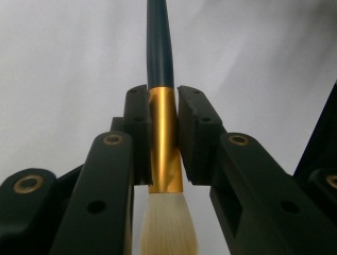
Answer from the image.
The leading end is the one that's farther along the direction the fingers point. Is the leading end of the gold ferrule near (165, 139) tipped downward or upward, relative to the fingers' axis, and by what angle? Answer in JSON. {"direction": "up", "degrees": 56}
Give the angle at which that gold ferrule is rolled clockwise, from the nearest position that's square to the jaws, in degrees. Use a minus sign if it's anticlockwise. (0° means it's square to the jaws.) -3
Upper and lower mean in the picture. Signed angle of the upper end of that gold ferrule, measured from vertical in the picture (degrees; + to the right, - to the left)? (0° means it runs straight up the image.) -3
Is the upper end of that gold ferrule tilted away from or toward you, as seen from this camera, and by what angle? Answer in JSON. {"direction": "away", "degrees": 14}
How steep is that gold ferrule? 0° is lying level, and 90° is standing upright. 6 degrees.
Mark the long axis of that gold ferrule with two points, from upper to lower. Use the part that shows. (162, 87) and (168, 192)
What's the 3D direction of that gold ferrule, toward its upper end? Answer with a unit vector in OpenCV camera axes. [-0.06, -0.96, 0.28]
